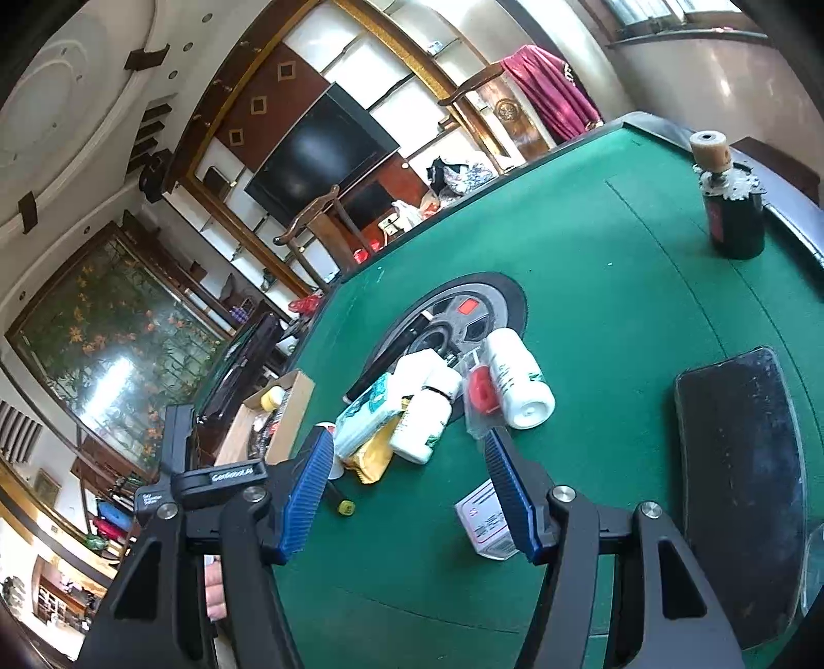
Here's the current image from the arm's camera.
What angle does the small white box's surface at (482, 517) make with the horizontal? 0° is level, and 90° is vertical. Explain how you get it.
Normal (right, down, forward): x=-0.63, y=-0.62, z=-0.47
Up: x=-0.63, y=-0.63, z=-0.46
Result: 1 degree.
